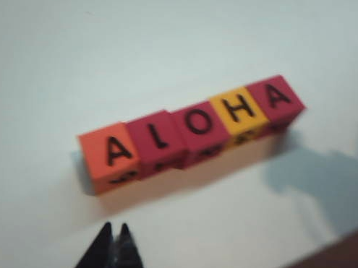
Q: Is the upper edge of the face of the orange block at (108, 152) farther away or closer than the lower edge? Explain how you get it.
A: Normal (right, down, forward): (0.15, -0.44, -0.88)
Result: Farther away.
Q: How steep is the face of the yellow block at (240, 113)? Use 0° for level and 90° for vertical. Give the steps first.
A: Normal (right, down, forward): (0.17, -0.45, -0.88)
Up: (0.15, -0.44, -0.88)
Result: 1°.
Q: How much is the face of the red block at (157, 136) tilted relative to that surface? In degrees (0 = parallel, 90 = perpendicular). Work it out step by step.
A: Normal (right, down, forward): (0.14, -0.44, -0.89)
Other normal: (0.17, -0.45, -0.88)
Result: 2°.
